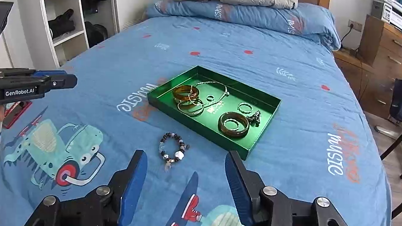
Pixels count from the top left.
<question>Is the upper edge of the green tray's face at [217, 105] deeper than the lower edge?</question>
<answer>yes</answer>
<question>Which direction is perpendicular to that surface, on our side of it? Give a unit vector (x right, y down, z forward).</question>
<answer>[0.04, -0.75, -0.66]</answer>
